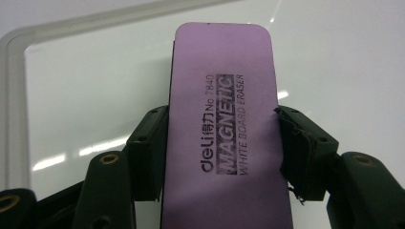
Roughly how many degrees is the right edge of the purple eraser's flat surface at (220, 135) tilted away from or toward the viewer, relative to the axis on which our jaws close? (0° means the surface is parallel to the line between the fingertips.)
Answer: away by 2 degrees
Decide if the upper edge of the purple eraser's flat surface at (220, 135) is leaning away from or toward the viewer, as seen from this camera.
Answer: away
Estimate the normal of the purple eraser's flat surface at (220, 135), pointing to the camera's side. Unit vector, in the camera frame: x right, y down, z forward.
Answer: x=0.04, y=-0.35, z=-0.94
